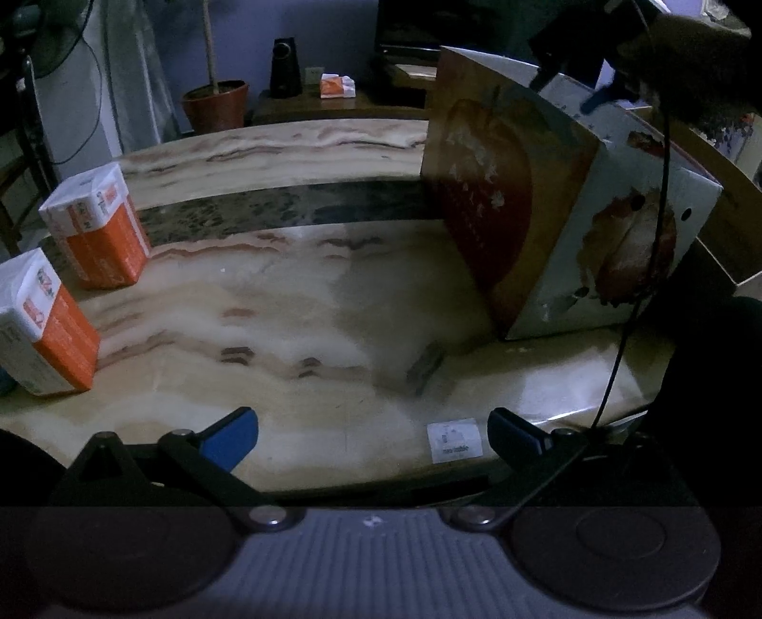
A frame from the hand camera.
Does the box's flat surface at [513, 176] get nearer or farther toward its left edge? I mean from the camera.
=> Farther
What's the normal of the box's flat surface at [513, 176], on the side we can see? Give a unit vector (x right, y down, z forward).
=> x=-0.97, y=0.12, z=-0.21
